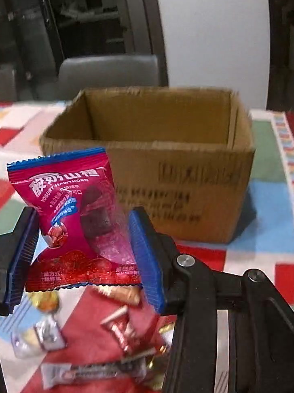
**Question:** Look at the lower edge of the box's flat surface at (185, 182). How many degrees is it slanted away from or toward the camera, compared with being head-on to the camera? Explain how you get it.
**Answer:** Normal (right, down, forward): x=-0.20, y=0.72, z=-0.67
Result: 43 degrees away from the camera.

